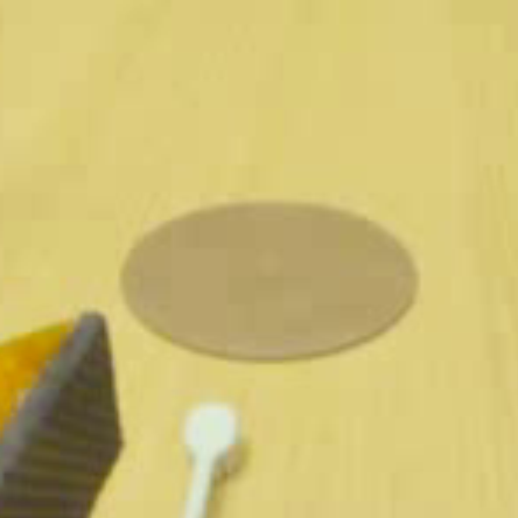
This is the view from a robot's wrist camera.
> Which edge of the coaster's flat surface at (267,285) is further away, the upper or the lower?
upper
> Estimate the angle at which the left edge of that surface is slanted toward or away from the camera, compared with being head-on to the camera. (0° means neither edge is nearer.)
away by 2°
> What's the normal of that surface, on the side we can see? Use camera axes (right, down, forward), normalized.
[-0.02, -0.80, -0.60]
